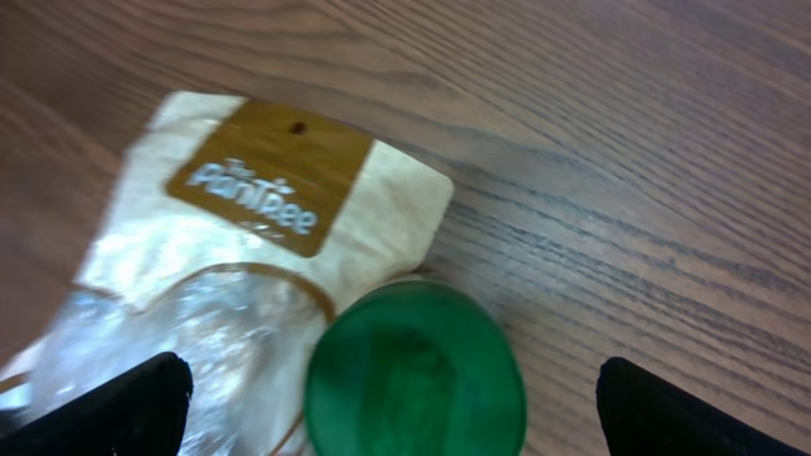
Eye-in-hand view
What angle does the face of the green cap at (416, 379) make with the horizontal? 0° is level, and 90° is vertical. 1 degree
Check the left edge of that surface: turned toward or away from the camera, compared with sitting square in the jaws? away
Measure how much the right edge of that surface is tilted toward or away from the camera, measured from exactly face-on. 7 degrees toward
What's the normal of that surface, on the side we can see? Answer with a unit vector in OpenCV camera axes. [-0.14, -0.07, -0.99]
